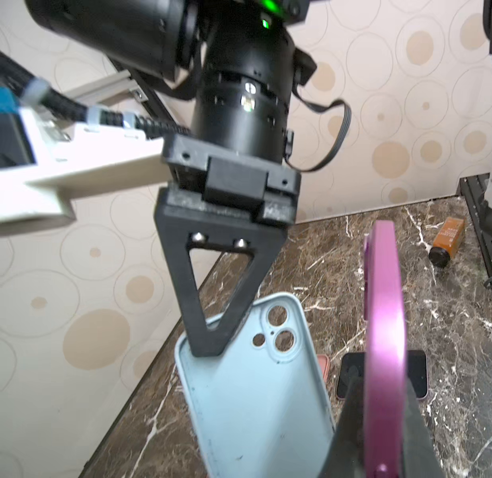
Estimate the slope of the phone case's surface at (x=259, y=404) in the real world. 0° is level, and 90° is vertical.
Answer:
50°.
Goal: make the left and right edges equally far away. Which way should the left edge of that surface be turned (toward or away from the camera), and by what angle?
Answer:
Turn it away from the camera by 9°.
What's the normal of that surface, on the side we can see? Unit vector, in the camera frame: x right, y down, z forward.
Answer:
(0.10, -0.36, -0.93)
